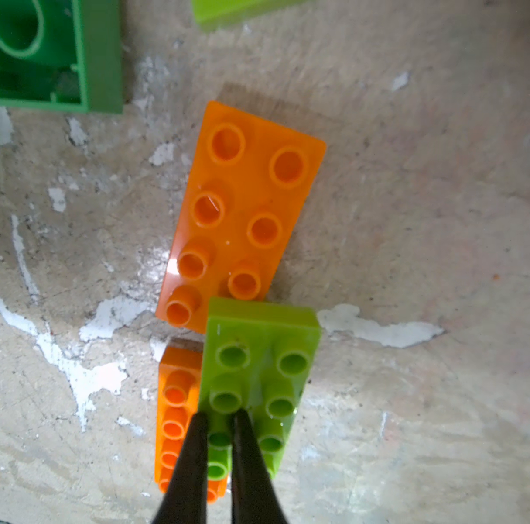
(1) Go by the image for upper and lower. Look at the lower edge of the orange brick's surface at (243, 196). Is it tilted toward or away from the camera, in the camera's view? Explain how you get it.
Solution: Normal (right, down, forward): x=0.05, y=0.39, z=-0.92
Result: away
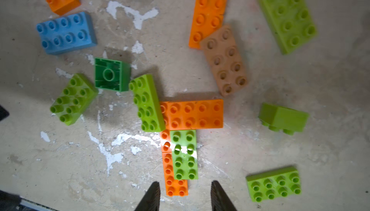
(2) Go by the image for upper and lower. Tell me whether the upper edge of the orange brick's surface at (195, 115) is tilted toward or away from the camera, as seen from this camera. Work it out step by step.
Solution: Normal (right, down, forward): x=-0.10, y=0.12, z=-0.99
Result: toward
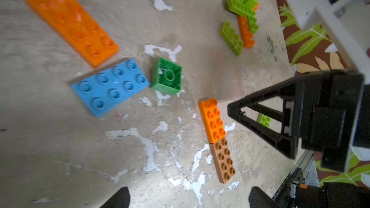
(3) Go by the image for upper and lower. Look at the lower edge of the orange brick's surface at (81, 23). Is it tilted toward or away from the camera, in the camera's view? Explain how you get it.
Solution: Normal (right, down, forward): x=0.56, y=-0.17, z=-0.81
Result: toward
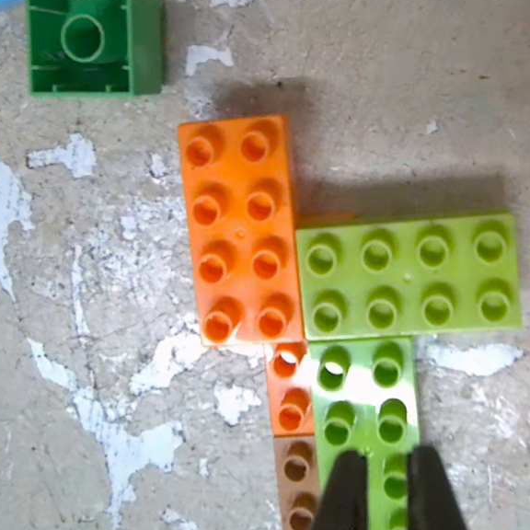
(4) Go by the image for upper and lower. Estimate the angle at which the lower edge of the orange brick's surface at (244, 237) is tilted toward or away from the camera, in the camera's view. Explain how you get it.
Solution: Normal (right, down, forward): x=-0.25, y=0.27, z=-0.93
Result: 14 degrees away
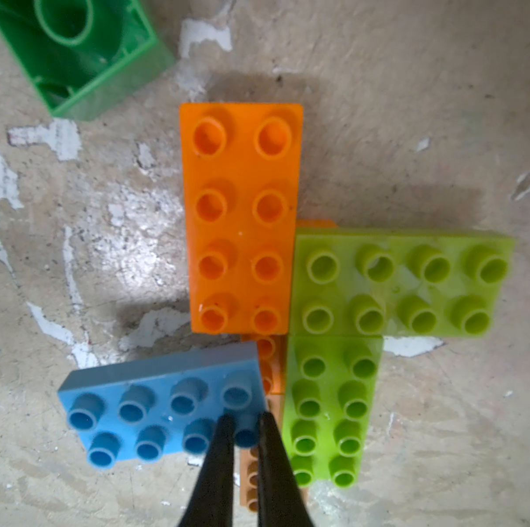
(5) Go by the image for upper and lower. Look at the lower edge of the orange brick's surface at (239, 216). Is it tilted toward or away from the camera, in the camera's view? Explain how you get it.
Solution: Normal (right, down, forward): x=0.06, y=0.33, z=-0.94
Result: away
